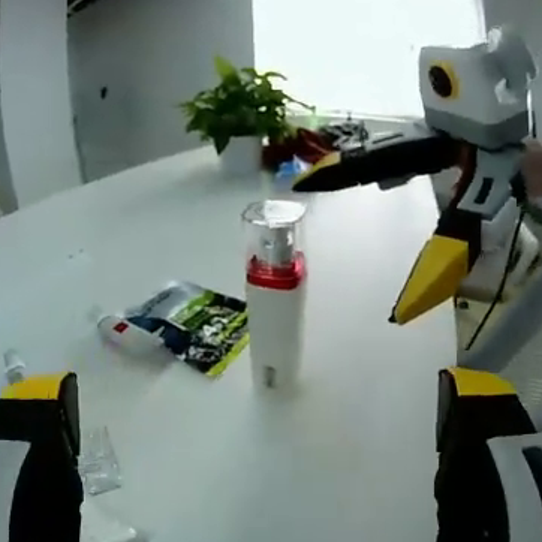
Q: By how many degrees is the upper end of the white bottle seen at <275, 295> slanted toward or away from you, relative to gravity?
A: away by 6 deg
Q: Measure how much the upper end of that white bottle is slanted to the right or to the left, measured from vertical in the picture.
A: left by 1 deg
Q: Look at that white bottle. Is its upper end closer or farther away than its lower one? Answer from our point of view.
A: closer
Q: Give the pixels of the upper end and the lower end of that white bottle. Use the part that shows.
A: <273, 201> and <276, 388>
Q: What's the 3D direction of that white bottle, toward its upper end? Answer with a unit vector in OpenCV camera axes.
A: x=-0.02, y=-0.91, z=-0.42
